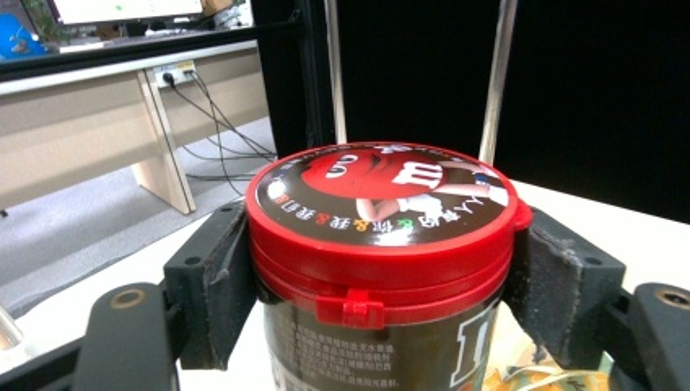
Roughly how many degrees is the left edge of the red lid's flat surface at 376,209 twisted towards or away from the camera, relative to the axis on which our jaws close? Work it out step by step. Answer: Normal (right, down, forward): (-0.02, -0.87, -0.49)
Line between the fingertips: (1.00, 0.00, 0.00)
Result: Away from the camera by 1 degree
